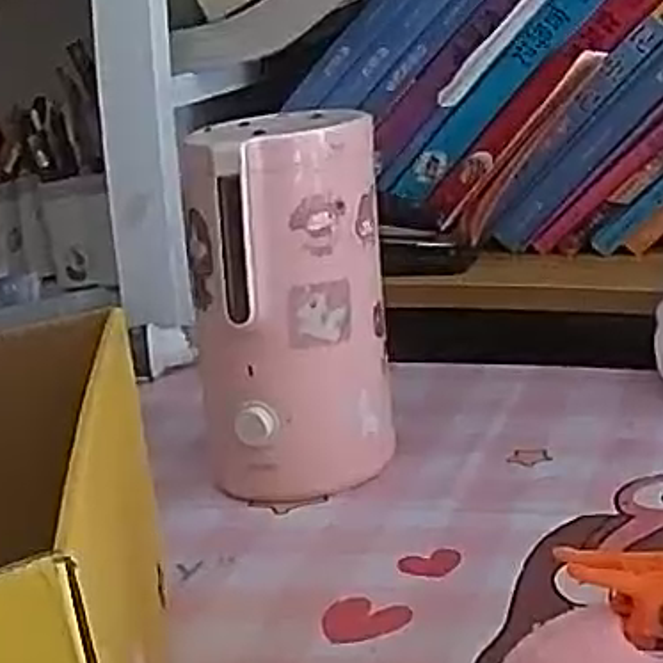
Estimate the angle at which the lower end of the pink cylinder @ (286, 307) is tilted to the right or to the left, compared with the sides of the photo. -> Right by 4 degrees
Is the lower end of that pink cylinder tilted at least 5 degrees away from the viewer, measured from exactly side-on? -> Yes
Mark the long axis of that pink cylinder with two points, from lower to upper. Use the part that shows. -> (303, 501) and (275, 115)
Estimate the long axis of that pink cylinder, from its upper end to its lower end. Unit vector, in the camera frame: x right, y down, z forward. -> (0.09, 0.96, 0.26)
